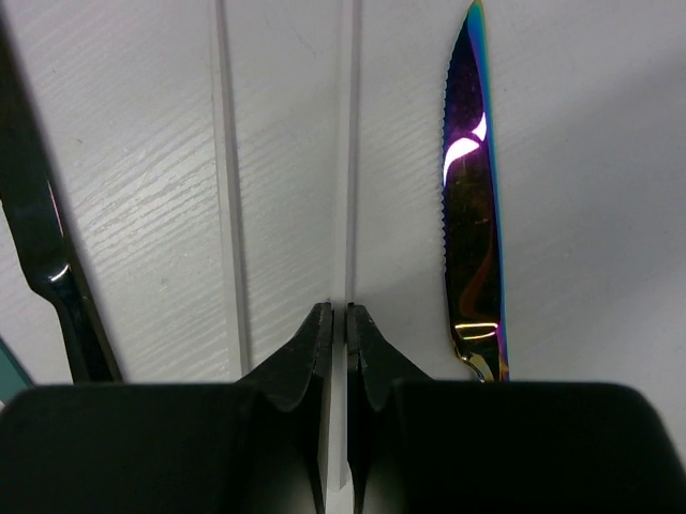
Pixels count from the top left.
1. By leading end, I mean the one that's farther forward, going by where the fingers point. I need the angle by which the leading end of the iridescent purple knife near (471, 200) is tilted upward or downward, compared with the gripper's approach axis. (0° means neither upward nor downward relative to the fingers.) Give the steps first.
Ends: upper (466, 2); lower (474, 380)
Axis, lower to upper (right, down, forward): x=-0.06, y=-0.99, z=-0.14
Fingers: x=0.00, y=-0.76, z=0.65
Result: upward by 49 degrees
